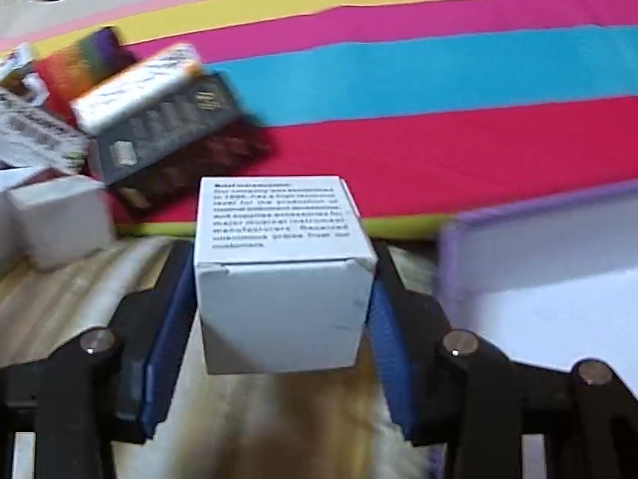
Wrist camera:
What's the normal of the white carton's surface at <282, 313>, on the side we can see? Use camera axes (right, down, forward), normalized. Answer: (0.24, 0.56, -0.79)
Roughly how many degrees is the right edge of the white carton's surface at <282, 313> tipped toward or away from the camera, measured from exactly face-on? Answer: Away from the camera by 14°.
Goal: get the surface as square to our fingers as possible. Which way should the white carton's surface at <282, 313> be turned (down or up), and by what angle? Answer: Turn it up by 7°.
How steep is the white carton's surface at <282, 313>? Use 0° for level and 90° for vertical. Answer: 67°.
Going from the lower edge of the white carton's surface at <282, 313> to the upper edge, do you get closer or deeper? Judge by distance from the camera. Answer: Closer.
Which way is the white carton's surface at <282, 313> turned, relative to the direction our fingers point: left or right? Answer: Right.
